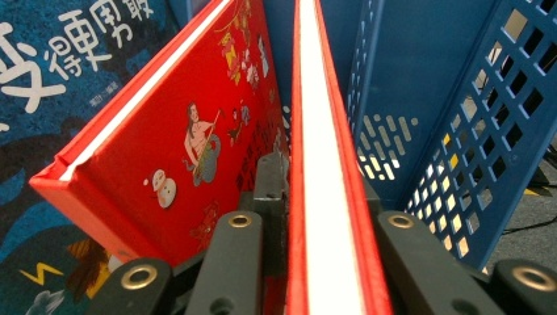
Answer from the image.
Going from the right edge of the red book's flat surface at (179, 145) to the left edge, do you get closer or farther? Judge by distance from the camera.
Closer.
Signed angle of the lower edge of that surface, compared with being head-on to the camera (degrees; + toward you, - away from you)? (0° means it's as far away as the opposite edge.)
2
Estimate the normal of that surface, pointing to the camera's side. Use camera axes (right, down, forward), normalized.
(0.97, 0.00, -0.26)
